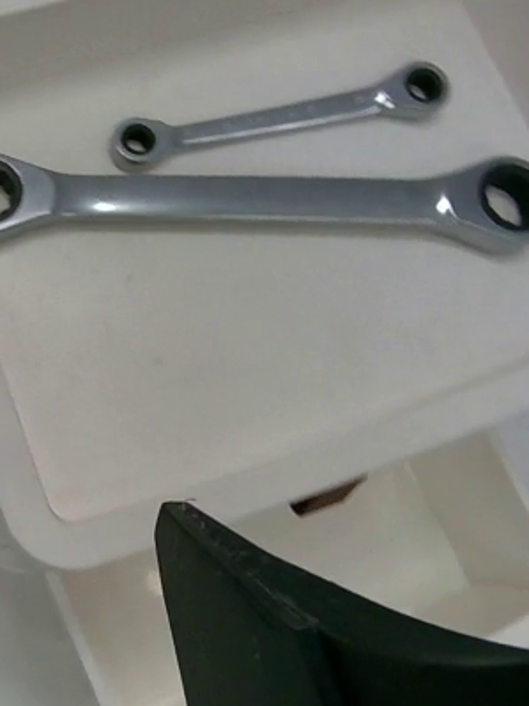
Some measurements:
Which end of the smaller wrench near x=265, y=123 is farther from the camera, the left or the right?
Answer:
right
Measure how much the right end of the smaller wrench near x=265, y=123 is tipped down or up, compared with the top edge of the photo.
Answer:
11° up
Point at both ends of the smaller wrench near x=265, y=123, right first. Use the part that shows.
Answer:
x=448, y=88 and x=110, y=152
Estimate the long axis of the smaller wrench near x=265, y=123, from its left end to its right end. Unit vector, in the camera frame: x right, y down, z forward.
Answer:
x=0.86, y=-0.20, z=0.48
